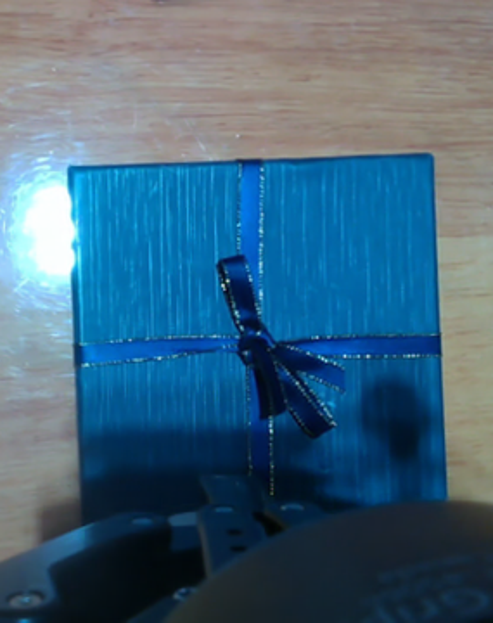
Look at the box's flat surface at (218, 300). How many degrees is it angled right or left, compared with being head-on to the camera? 11° right
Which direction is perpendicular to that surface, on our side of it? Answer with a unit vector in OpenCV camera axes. [0.22, -0.03, -0.98]
